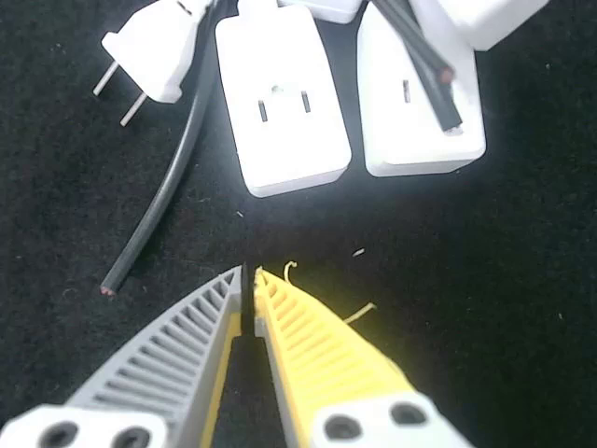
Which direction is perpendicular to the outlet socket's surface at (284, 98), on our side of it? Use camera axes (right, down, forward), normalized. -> x=0.02, y=-0.10, z=-0.99
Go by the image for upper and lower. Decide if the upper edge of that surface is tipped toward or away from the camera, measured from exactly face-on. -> Away from the camera.
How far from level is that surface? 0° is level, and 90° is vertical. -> 3°.
